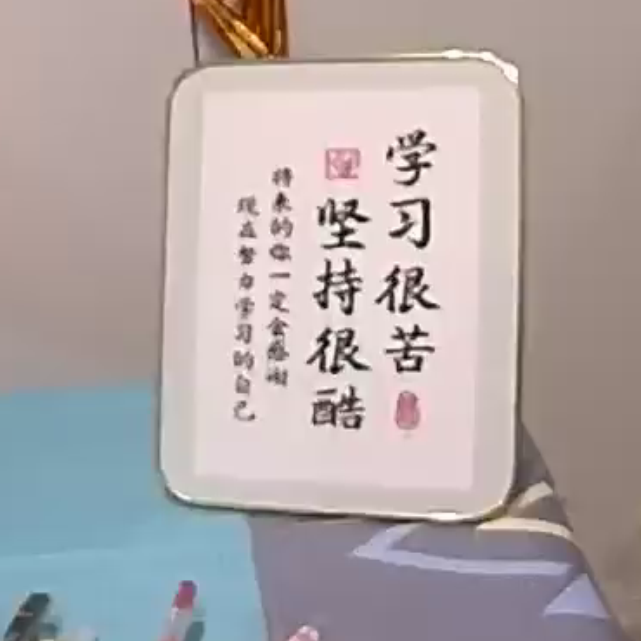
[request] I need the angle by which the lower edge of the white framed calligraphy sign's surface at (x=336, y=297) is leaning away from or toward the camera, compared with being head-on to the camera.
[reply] 0°
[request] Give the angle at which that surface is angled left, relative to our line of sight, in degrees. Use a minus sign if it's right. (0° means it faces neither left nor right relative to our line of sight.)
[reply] 11
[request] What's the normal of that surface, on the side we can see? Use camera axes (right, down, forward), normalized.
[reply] x=-0.20, y=0.02, z=-0.98
